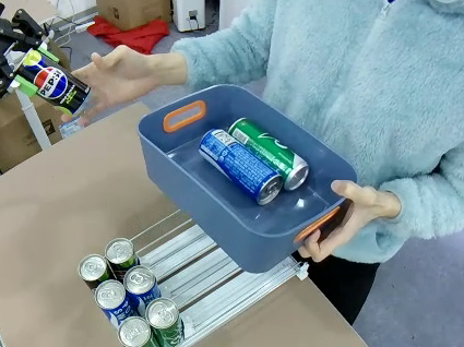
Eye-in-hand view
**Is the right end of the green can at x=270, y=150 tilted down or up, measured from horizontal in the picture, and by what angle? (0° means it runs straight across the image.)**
down by 39 degrees

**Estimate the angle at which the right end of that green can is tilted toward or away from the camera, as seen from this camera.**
toward the camera by 27 degrees

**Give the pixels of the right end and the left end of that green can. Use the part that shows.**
x=306, y=179 and x=234, y=122

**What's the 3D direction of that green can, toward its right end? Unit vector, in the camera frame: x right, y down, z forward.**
(0.66, 0.58, -0.48)

